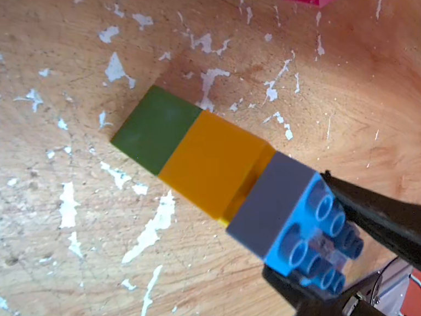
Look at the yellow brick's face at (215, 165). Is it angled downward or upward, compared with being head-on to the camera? Up
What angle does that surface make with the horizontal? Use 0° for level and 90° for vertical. 80°
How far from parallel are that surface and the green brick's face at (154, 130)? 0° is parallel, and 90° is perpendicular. 2°
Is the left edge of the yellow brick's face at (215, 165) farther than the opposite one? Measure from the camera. Yes
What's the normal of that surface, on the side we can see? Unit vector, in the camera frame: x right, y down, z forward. x=-0.54, y=-0.34, z=-0.77
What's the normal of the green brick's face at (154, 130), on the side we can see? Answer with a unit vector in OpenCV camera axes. x=-0.56, y=-0.36, z=-0.75
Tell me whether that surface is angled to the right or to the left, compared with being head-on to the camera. Left
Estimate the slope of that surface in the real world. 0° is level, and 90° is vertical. 82°
